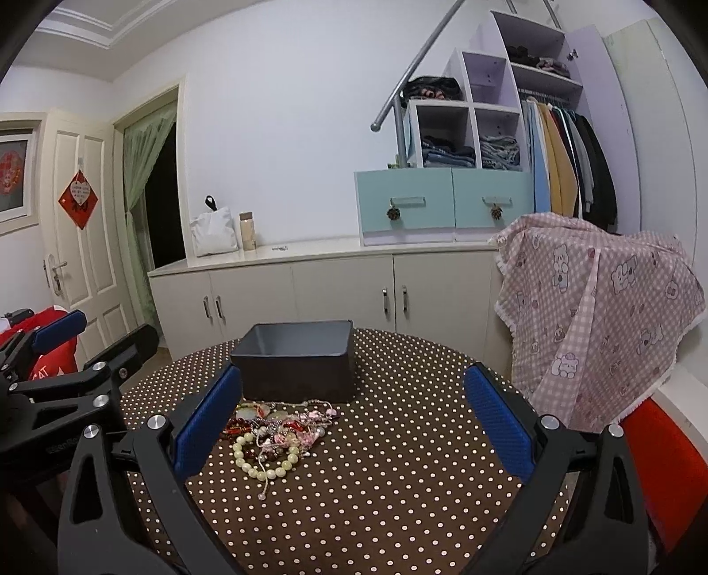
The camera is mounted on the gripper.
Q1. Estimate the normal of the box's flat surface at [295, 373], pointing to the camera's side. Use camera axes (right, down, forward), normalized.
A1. [-0.04, 0.30, -0.95]

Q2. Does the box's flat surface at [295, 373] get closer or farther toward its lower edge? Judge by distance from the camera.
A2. farther

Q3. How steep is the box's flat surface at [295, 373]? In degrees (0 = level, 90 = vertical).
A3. 89 degrees

